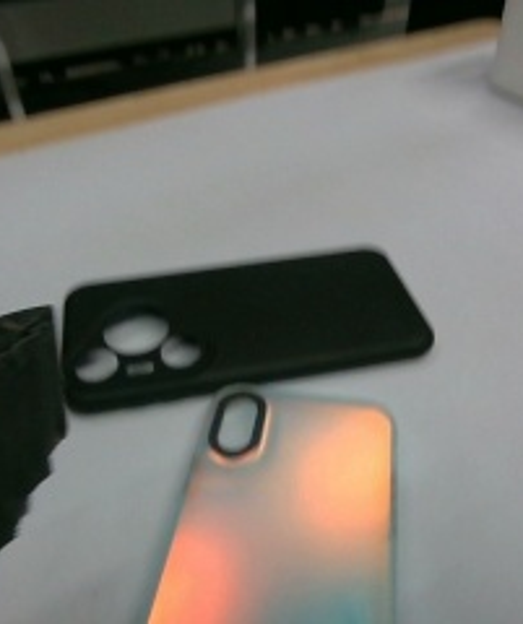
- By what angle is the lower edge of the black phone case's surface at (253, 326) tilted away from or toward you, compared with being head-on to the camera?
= toward by 46 deg
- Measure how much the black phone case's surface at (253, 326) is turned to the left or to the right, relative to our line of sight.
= 0 deg
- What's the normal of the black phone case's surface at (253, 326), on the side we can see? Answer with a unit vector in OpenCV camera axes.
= (0.01, -0.73, -0.68)
